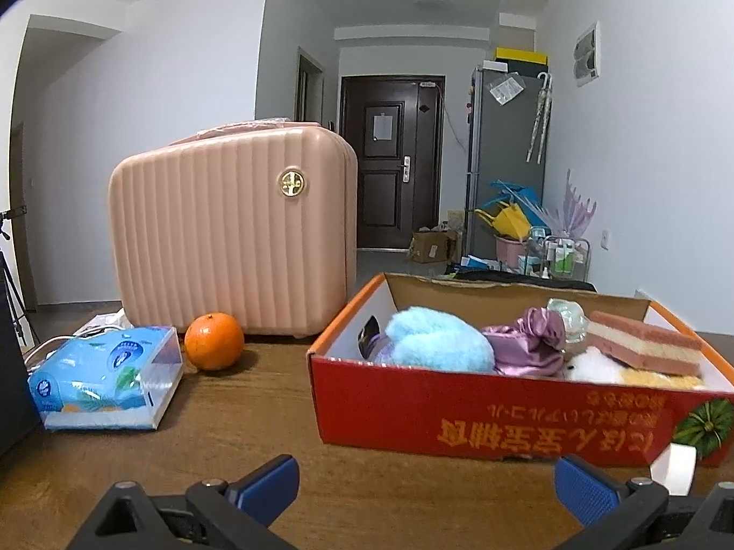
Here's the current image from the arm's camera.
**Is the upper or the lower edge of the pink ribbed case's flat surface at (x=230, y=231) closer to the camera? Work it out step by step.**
Normal (right, down, forward): [-0.12, 0.25, -0.96]
Result: upper

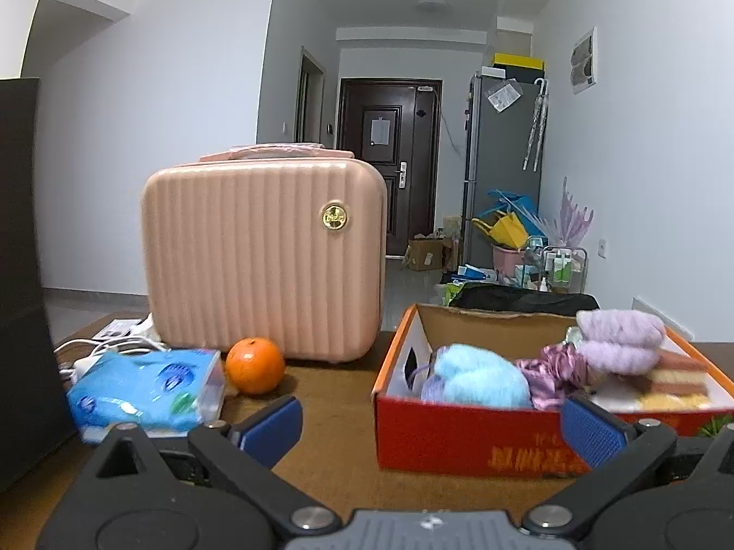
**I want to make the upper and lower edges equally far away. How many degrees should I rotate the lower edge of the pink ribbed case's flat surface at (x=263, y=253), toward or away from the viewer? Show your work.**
Normal (right, down, forward): [-0.10, 0.23, -0.97]
Result: turn it toward the viewer by 11 deg

